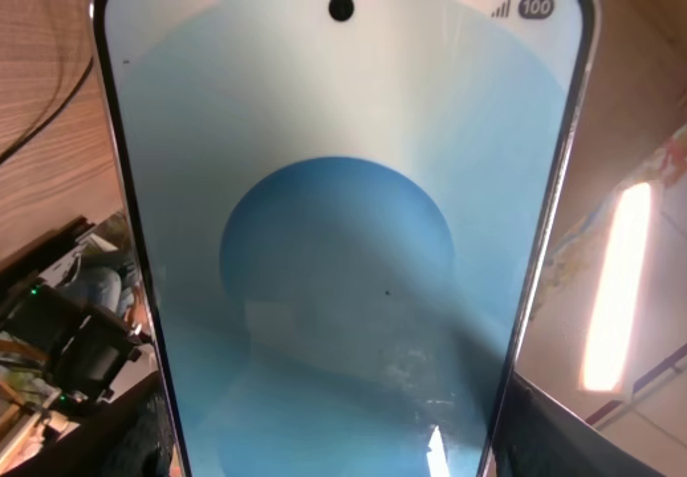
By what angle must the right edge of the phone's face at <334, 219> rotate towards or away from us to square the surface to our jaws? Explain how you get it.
Normal (right, down, forward): x=-0.02, y=0.40, z=-0.91
Line between the fingertips: x=1.00, y=0.01, z=0.02
Result: turn it away from us by 2 deg

